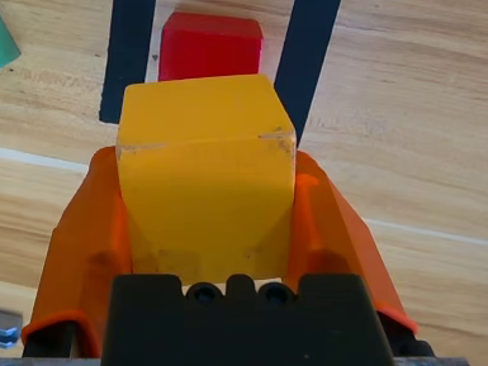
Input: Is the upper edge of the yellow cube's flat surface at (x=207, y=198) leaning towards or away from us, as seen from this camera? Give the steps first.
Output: Normal (right, down, forward): x=0.15, y=0.51, z=-0.85
Result: Towards.
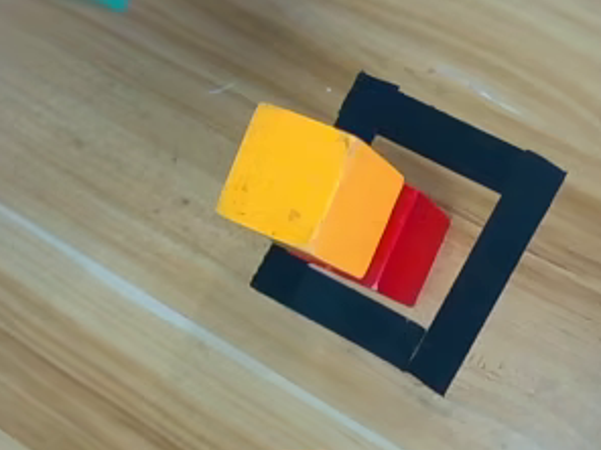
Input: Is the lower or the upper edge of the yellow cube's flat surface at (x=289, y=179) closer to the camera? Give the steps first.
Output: Normal (right, down, forward): x=-0.48, y=-0.25, z=-0.84
Result: Lower.
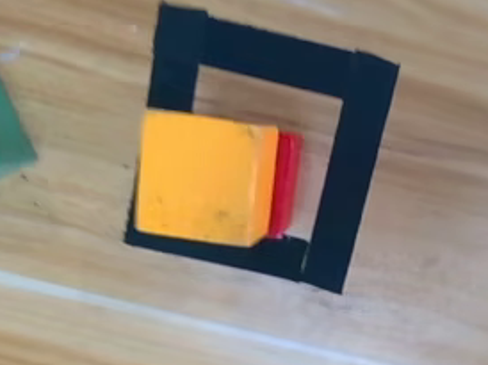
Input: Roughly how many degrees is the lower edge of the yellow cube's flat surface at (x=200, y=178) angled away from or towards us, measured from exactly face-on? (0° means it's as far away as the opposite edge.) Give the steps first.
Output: Normal (right, down, forward): x=-0.18, y=0.07, z=-0.98
Result: 4 degrees away.
